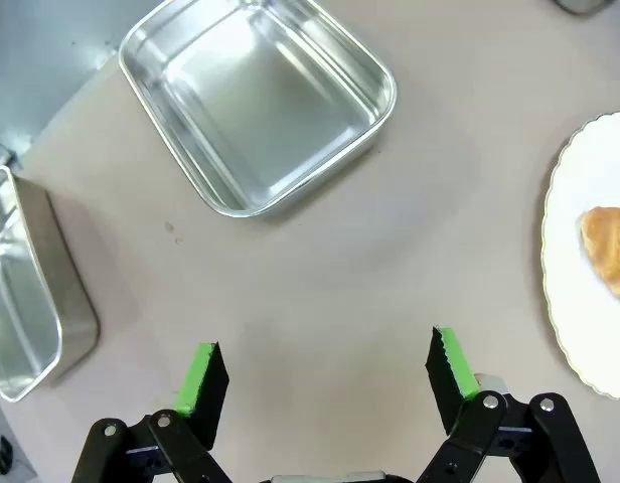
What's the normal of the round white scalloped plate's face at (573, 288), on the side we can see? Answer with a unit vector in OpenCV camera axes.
(-0.05, -0.12, -0.99)
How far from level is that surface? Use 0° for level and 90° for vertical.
5 degrees.
